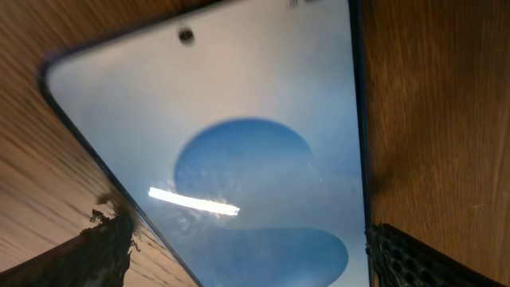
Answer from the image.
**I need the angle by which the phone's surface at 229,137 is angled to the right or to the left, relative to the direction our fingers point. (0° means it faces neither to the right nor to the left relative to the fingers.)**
5 degrees right

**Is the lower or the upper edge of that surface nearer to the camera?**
upper

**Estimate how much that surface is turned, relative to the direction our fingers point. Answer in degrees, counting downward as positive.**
5

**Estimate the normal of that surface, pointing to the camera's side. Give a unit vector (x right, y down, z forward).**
x=0.09, y=0.51, z=-0.86

